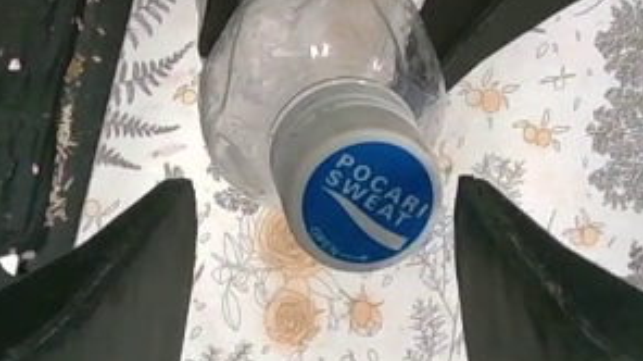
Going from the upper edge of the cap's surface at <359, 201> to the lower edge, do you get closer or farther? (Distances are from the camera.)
farther
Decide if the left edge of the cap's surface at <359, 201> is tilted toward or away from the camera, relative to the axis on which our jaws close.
toward
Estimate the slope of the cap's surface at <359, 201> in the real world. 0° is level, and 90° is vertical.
19°
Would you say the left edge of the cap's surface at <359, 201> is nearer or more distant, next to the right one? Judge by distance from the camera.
nearer
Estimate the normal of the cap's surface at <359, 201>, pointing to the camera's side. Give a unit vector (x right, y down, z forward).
[0.17, 0.39, -0.90]
